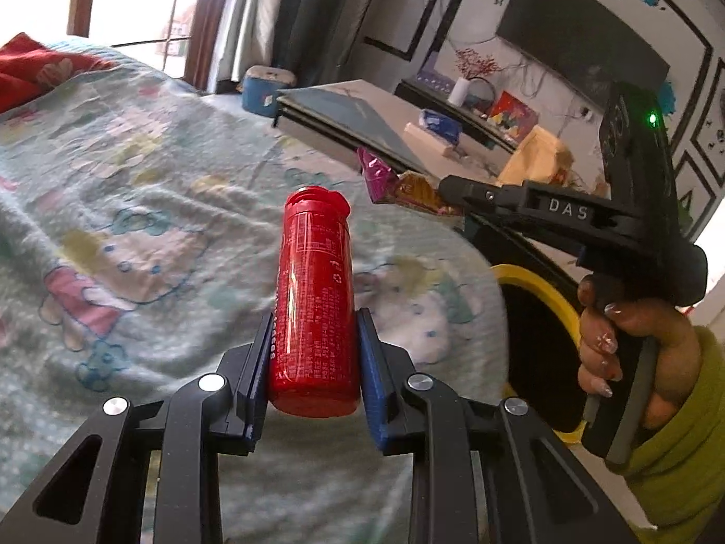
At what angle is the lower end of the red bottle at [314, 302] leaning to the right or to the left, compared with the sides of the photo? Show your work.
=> Ends: lower [314, 417]; upper [313, 186]
Result: 0°
